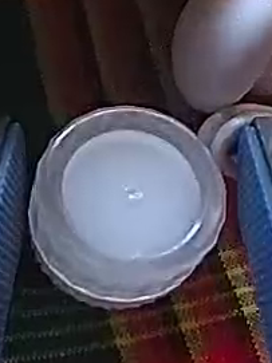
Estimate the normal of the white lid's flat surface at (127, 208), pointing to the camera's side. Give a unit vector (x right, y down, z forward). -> x=0.08, y=-0.21, z=-0.97
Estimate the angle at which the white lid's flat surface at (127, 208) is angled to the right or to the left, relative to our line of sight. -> 4 deg right
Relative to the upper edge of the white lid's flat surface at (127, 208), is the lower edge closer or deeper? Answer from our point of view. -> closer
